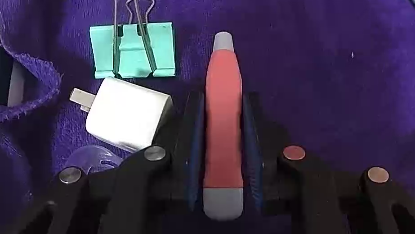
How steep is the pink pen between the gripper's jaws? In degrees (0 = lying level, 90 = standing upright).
1 degree

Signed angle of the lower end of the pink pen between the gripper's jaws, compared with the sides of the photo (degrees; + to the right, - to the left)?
0

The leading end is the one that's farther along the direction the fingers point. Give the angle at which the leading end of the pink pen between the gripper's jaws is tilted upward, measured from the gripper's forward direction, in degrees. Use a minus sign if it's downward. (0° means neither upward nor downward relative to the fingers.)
40

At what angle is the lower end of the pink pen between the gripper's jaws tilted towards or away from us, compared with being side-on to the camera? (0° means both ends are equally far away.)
16 degrees towards

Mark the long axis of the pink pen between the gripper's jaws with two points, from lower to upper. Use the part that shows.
(222, 220) and (224, 32)

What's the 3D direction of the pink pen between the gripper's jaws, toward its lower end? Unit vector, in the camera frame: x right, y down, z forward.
x=-0.03, y=0.96, z=-0.28

